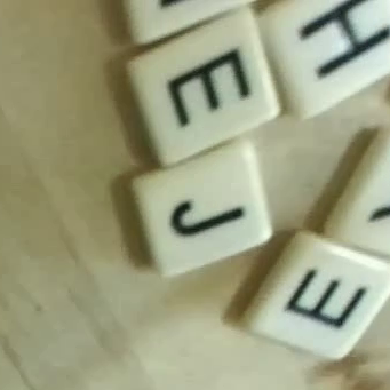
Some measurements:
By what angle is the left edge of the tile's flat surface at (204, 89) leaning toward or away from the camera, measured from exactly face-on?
21 degrees toward.
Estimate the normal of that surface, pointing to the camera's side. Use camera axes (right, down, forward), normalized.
[0.36, 0.20, -0.91]
